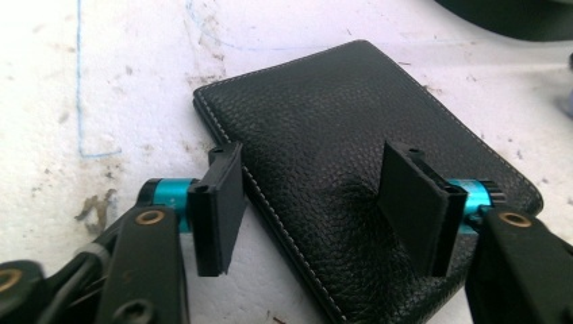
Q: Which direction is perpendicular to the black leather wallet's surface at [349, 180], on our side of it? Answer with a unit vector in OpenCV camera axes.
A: (0.17, -0.50, -0.85)
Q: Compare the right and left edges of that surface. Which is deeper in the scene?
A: right
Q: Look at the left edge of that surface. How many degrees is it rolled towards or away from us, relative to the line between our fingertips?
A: 10 degrees towards
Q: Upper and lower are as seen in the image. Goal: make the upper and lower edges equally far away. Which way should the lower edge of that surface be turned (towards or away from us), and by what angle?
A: turn it 28 degrees away from us
